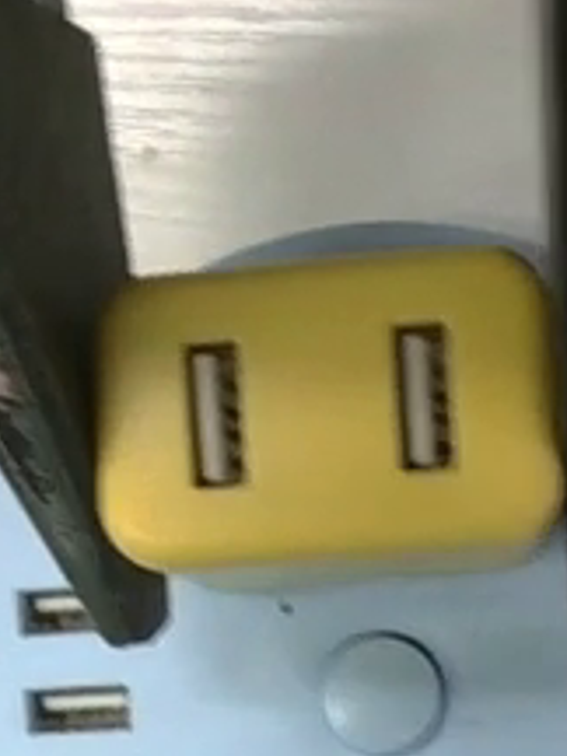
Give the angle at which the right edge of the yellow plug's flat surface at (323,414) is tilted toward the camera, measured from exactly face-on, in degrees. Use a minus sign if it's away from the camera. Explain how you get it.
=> Normal (right, down, forward): [-0.12, -0.17, -0.98]
Result: 5
